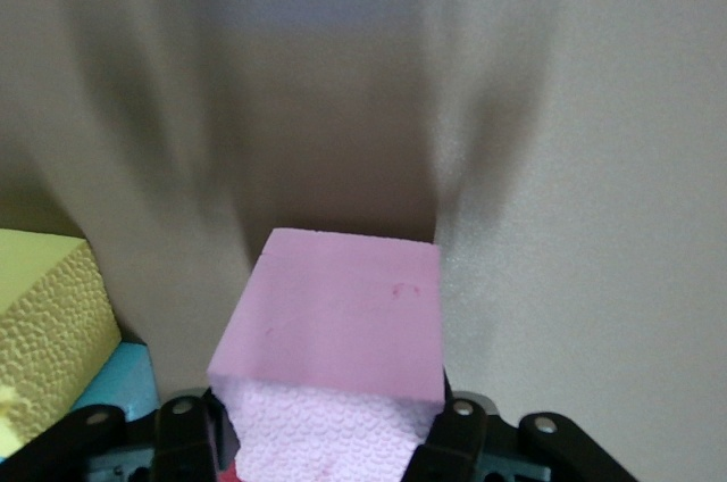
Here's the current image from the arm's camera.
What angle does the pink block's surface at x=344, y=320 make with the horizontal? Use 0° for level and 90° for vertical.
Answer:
85°
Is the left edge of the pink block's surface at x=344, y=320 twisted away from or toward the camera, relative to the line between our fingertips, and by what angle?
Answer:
4° toward the camera
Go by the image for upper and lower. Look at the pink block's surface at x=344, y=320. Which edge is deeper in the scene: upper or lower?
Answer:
the upper edge
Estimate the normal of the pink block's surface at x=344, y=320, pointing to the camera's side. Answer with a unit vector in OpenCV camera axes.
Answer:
x=0.04, y=-0.77, z=-0.64
